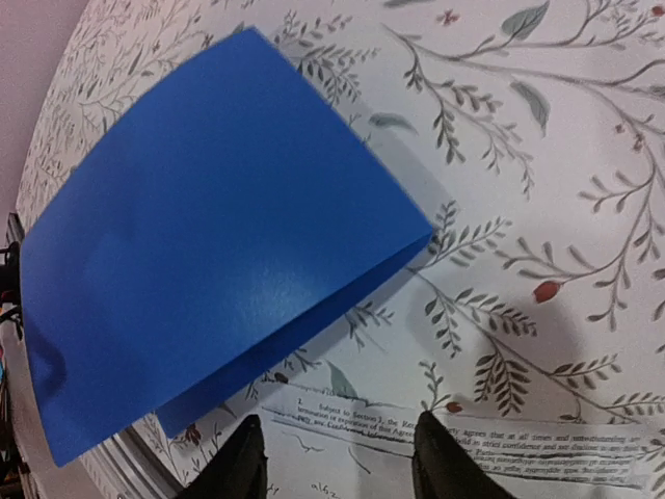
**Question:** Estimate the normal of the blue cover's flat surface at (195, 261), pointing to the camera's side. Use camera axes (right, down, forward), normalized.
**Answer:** (-0.21, -0.27, -0.94)

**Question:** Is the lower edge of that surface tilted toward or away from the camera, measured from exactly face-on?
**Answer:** toward the camera

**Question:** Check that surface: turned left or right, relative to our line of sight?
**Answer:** left

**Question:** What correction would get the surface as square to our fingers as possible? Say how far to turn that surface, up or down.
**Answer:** turn it down by 42 degrees

